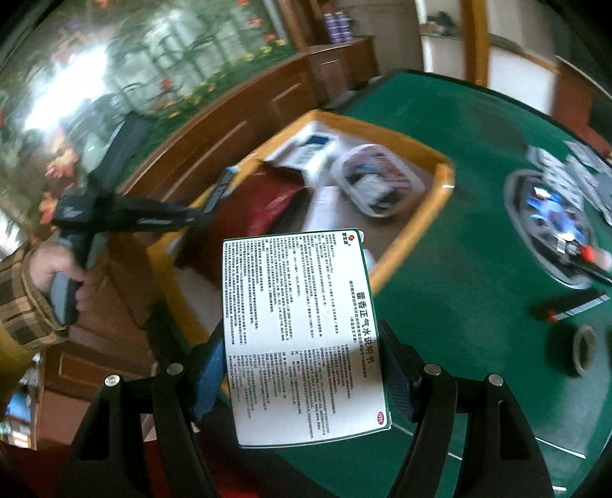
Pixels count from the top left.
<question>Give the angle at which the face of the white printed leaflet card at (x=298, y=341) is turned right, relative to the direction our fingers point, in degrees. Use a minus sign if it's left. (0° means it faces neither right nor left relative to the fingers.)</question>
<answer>2</answer>
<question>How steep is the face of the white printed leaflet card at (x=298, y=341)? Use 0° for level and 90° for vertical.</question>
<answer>20 degrees.</answer>
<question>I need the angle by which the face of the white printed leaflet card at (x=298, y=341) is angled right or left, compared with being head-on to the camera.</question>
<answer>1 degree right.</answer>
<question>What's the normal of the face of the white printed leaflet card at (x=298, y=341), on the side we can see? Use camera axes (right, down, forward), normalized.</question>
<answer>x=0.04, y=-0.38, z=-0.92</answer>
